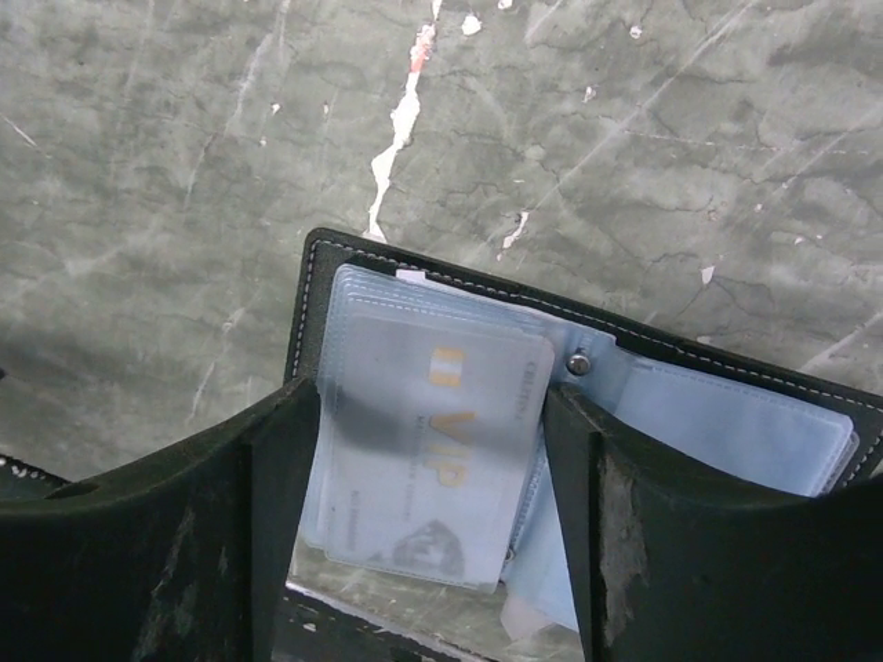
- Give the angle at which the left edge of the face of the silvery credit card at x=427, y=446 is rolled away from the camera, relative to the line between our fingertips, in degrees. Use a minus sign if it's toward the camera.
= 6
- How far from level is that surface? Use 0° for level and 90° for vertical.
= 4°
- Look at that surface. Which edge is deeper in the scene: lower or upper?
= lower
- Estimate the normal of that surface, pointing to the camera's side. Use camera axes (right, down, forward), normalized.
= (-0.12, 0.41, -0.90)
